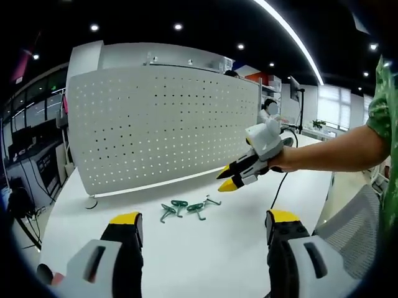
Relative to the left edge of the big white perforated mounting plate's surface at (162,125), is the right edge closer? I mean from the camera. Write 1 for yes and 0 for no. 0
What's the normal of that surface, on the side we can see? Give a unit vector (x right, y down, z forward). (0.49, 0.28, -0.83)
